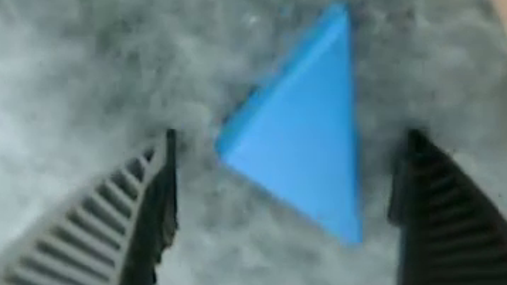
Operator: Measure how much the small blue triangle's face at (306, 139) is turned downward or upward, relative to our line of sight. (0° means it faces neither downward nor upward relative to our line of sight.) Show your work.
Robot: Normal (right, down, forward): x=0.04, y=0.46, z=-0.89
Result: 27° downward.
